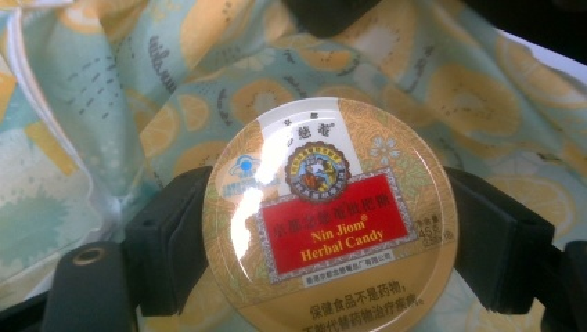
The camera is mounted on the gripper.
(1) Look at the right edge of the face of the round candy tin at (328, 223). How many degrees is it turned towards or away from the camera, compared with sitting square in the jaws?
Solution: 0 degrees
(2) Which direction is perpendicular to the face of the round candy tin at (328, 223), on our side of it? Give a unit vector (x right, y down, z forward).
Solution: x=0.00, y=-0.20, z=-0.98
